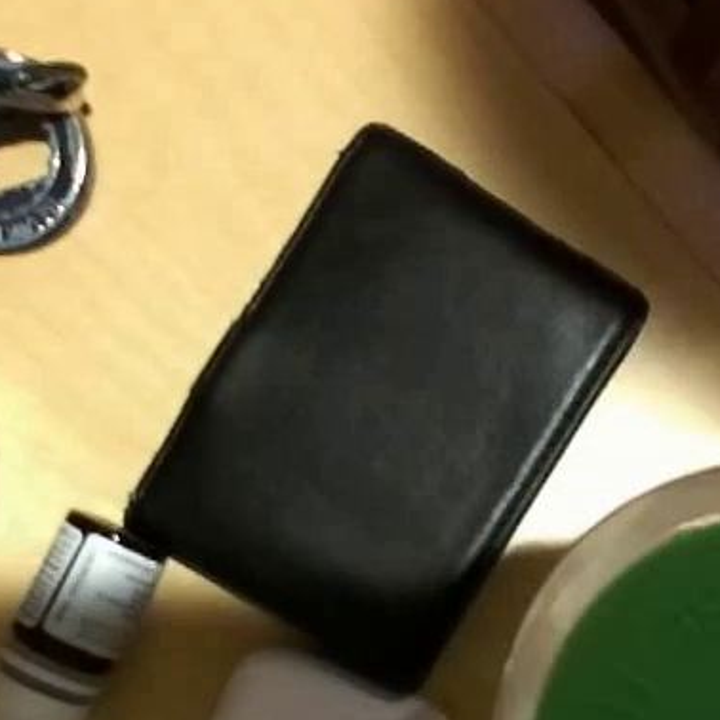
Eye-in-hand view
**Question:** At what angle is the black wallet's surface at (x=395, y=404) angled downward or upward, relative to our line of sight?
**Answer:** up by 7°

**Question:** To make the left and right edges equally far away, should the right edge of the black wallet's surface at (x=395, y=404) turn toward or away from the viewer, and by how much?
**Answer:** turn it away from the viewer by 7°

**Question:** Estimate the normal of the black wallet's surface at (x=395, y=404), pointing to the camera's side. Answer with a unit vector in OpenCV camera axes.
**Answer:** [-0.14, -0.16, -0.98]

